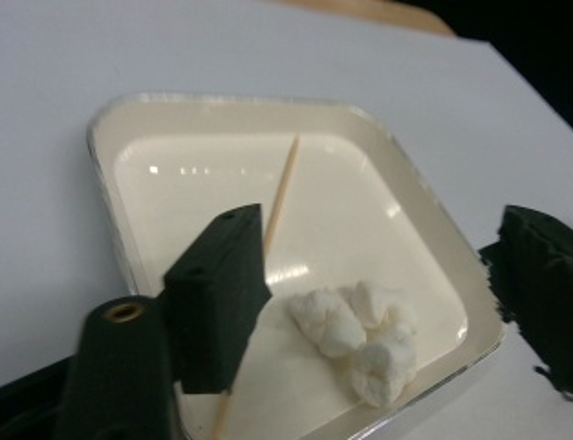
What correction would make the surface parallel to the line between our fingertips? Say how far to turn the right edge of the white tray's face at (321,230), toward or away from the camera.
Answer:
Turn it toward the camera by 26°.
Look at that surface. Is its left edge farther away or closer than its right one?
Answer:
Closer.
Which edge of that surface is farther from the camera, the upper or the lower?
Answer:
Upper.
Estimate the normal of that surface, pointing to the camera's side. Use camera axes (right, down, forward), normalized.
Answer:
(0.33, -0.58, -0.75)
